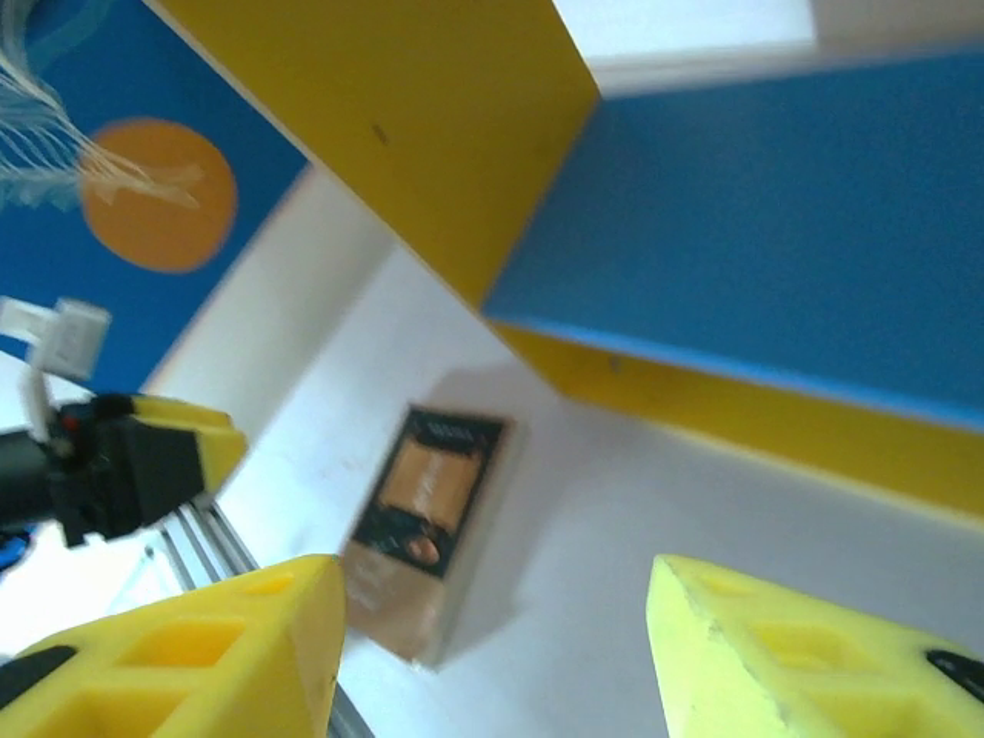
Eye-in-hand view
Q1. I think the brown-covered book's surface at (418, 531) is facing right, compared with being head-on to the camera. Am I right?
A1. No

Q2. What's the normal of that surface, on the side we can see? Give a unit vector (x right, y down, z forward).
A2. (-0.58, -0.48, -0.66)

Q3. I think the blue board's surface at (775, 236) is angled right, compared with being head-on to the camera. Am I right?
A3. No

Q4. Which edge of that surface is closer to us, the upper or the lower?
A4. Lower

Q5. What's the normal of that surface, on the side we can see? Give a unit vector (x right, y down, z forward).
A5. (-0.55, -0.47, -0.69)

